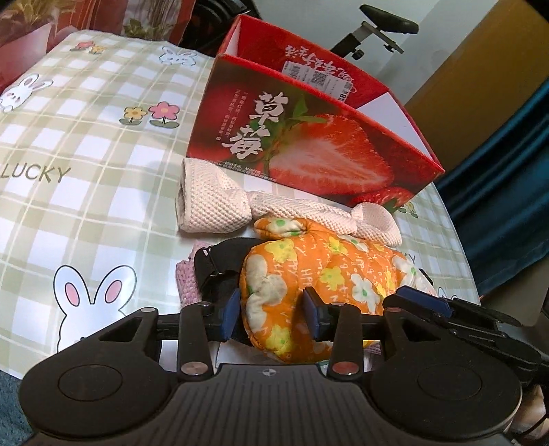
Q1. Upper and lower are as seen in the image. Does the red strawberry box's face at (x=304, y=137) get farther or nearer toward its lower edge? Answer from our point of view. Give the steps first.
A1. Normal (right, down, forward): [0.02, 0.83, -0.56]
Result: farther

